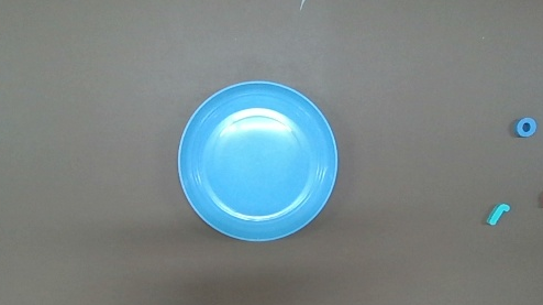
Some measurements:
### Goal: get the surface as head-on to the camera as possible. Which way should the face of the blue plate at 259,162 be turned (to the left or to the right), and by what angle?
Turn it left by 2 degrees.

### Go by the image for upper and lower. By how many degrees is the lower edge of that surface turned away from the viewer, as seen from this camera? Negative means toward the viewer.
2

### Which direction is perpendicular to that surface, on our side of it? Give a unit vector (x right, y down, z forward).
[0.06, 0.02, -1.00]

